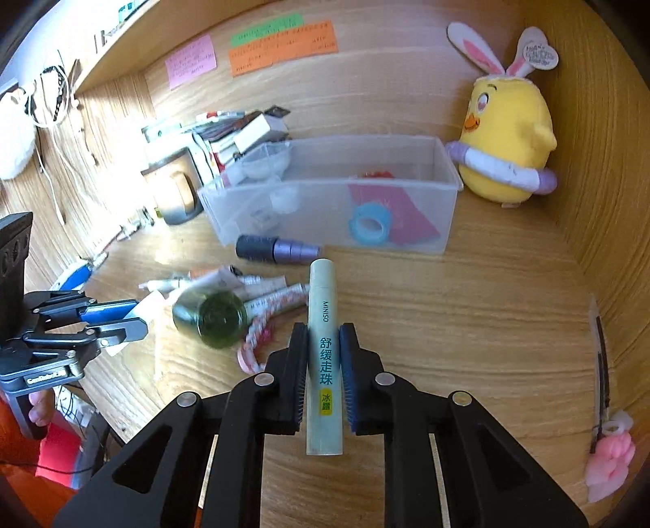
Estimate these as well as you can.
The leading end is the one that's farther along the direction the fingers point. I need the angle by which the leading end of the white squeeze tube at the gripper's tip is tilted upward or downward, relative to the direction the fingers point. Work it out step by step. Ends: upper 322,259; lower 324,455
Axis, lower to upper (right, down, forward): (-0.02, -0.78, 0.63)
Fingers: (-0.02, -0.24, 0.97)
Result: 37 degrees up
